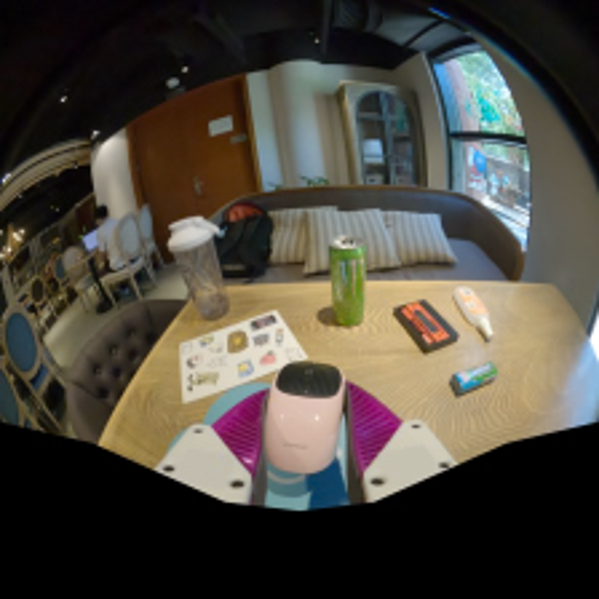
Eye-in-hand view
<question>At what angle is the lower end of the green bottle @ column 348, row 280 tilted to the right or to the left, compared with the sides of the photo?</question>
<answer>1° right.</answer>
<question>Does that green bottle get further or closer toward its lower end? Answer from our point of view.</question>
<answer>Further.</answer>
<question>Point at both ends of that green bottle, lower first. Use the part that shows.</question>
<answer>column 348, row 325 and column 346, row 236</answer>
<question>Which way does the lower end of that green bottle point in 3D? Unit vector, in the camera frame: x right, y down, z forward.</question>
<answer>x=0.12, y=0.84, z=0.53</answer>
